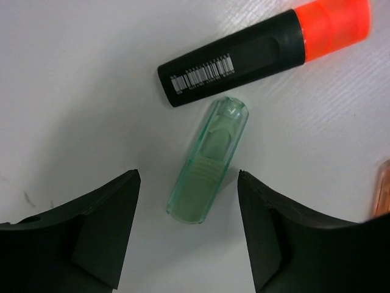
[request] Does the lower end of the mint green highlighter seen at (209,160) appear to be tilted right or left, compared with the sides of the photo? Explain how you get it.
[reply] Ends: lower (183,223); upper (235,98)
Result: left
